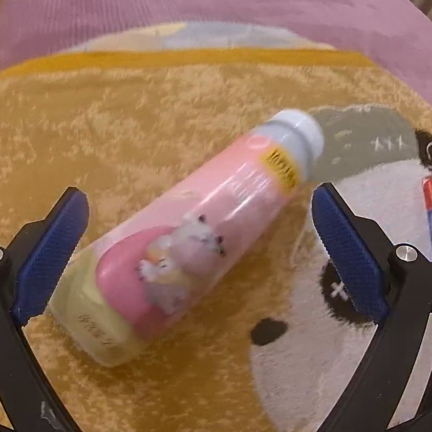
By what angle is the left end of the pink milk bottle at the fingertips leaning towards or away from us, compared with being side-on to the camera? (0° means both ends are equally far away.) 30 deg towards us.
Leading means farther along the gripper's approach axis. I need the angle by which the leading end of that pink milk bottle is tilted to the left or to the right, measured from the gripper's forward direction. 45 deg to the right.
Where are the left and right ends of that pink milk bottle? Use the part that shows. (68,333) and (316,121)
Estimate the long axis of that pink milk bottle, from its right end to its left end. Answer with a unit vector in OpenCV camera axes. (-0.66, 0.60, -0.46)
